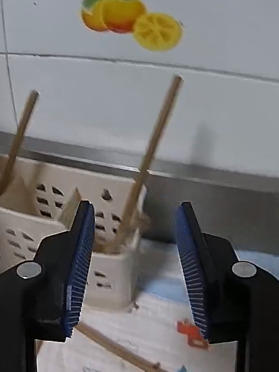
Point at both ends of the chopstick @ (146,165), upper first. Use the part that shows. (178,75) and (112,254)
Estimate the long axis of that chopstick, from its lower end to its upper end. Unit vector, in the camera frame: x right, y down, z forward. [0.32, -0.88, -0.34]
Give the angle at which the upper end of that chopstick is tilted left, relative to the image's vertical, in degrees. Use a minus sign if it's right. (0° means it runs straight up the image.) -20
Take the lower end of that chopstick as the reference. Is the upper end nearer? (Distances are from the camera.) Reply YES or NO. YES
